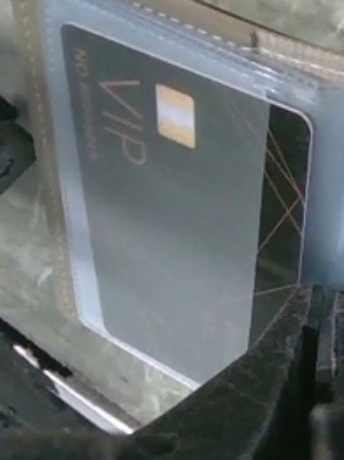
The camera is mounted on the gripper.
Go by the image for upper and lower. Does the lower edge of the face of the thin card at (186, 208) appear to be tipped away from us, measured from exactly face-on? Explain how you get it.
Normal (right, down, forward): x=-0.67, y=0.48, z=-0.57
Result: yes
